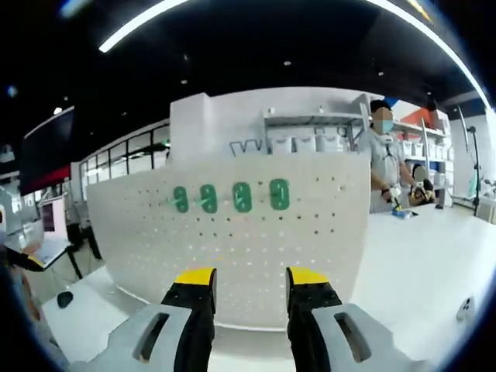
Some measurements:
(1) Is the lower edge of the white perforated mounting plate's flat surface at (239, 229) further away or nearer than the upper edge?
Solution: further away
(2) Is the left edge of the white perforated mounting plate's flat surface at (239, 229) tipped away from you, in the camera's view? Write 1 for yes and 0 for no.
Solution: 1
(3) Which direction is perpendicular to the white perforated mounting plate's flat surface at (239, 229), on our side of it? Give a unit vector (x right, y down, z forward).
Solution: (-0.18, 0.12, -0.98)
